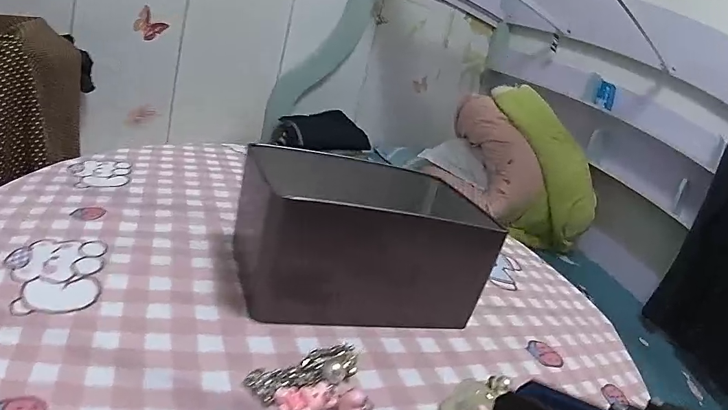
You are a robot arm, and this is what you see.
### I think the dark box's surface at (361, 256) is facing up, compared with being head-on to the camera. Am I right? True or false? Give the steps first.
Normal (right, down, forward): (0.36, 0.38, -0.85)
Result: False.

